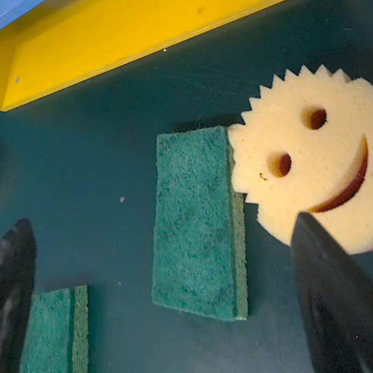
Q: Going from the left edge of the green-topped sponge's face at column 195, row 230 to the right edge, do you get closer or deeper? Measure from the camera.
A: closer
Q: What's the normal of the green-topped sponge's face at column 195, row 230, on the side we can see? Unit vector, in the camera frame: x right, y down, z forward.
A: [-0.60, -0.10, -0.79]
